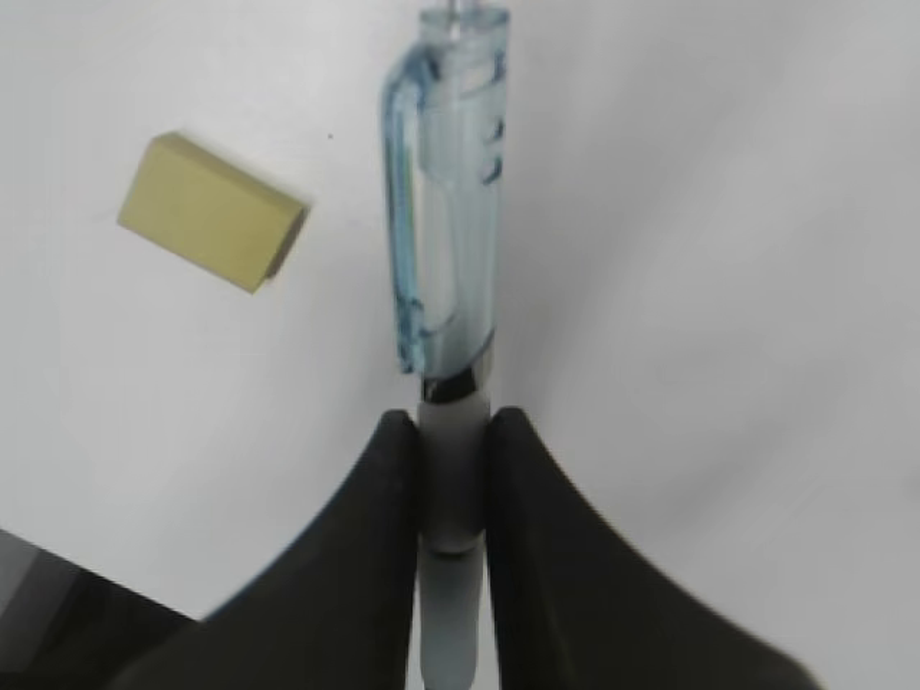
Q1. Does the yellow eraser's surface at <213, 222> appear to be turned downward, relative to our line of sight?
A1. yes

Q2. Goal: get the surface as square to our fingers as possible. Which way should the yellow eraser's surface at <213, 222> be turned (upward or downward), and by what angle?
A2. turn it downward by 3°

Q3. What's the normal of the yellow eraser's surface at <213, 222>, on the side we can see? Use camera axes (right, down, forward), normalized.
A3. (-0.02, 0.39, -0.92)

